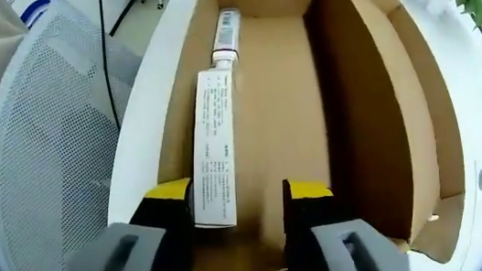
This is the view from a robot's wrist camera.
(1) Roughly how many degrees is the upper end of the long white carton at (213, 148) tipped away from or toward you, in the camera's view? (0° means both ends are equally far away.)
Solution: 18 degrees away
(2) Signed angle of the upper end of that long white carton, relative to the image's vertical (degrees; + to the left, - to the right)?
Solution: 0
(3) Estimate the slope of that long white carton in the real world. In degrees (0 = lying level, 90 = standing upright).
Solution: 2 degrees
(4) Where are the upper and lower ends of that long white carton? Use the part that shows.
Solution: (214, 68) and (215, 227)
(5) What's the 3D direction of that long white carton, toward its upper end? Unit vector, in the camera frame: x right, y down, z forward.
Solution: (-0.05, -0.95, 0.32)
